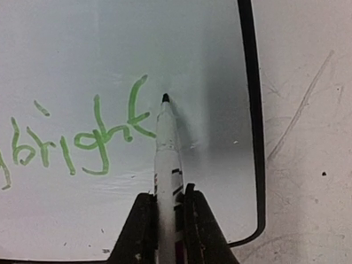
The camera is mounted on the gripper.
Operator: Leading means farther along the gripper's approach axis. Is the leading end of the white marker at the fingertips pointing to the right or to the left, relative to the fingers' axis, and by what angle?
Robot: 1 deg to the left
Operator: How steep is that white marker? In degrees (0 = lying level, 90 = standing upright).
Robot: 32 deg
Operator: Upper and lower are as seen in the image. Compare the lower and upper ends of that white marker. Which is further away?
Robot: the upper end
